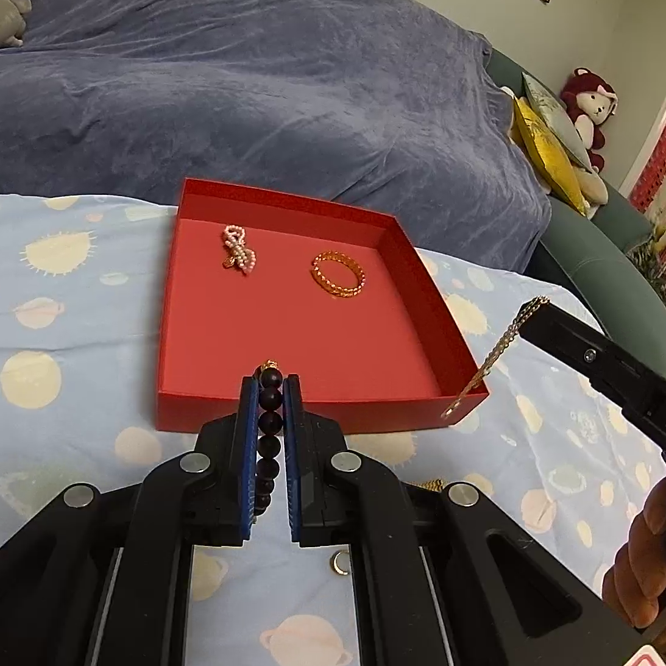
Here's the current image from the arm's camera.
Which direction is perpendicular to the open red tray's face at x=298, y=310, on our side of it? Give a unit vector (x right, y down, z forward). (0.37, -0.62, -0.69)
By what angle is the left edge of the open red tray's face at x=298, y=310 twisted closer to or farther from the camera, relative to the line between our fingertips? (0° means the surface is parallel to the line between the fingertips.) closer to the camera by 14°
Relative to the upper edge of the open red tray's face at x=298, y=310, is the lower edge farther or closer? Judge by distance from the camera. closer
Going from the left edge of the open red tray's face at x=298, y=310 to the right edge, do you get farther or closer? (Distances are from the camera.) farther
